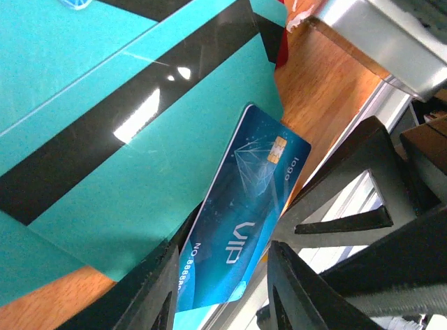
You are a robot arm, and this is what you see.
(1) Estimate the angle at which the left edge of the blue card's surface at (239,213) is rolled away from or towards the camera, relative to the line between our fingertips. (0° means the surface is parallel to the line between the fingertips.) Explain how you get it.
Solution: Normal (right, down, forward): (0.64, 0.30, -0.71)
Line between the fingertips: (1.00, 0.01, -0.01)
Result: Towards the camera by 40 deg
